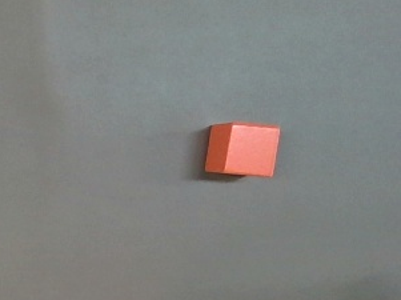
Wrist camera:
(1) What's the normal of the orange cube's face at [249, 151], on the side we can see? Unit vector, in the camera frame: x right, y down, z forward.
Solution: (0.34, -0.05, -0.94)
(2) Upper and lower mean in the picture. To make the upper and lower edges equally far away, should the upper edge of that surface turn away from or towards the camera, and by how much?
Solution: Turn it towards the camera by 3°
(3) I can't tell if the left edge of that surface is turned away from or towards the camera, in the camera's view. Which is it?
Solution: Towards
